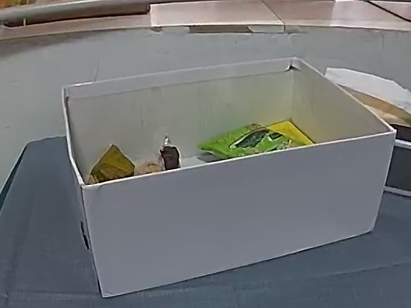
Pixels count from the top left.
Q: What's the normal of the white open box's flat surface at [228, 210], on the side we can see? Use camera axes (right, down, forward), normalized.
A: (0.32, 0.49, -0.81)
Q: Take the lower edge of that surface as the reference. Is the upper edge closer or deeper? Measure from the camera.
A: Closer
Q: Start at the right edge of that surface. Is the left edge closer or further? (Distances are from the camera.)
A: Closer
